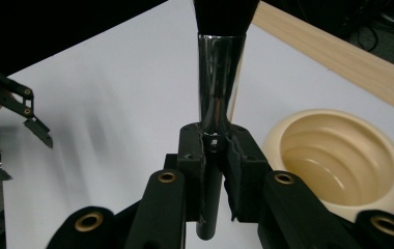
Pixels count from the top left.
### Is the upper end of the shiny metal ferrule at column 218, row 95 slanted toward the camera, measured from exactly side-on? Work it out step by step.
Ends: upper column 223, row 35; lower column 213, row 151
Axis, lower to upper (right, down, forward): x=0.02, y=-0.81, z=-0.58
Result: yep

